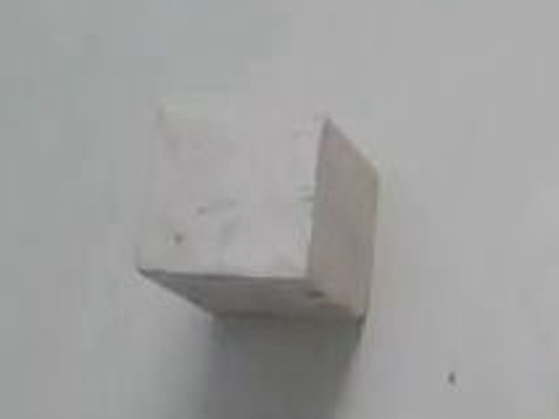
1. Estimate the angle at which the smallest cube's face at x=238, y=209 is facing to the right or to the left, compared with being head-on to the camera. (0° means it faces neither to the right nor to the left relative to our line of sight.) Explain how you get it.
Normal (right, down, forward): (-0.36, -0.34, -0.87)
Result: 24° to the left
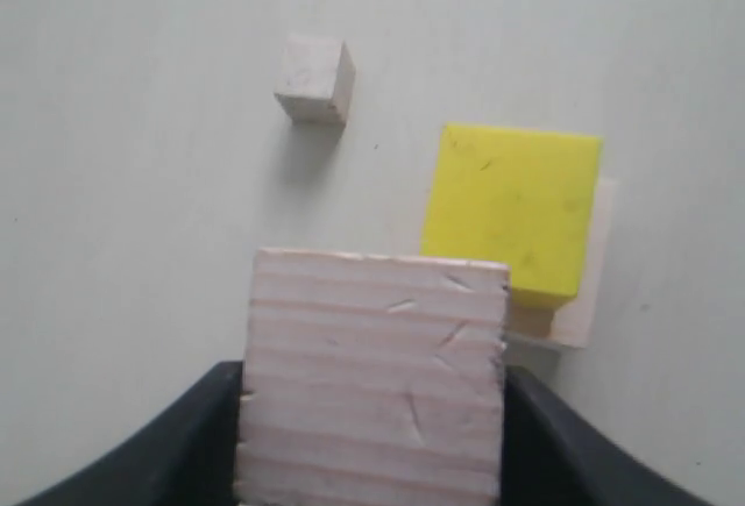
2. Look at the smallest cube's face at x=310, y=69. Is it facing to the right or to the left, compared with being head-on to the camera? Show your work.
Normal (right, down, forward): (-0.18, -0.21, -0.96)
Result: to the left
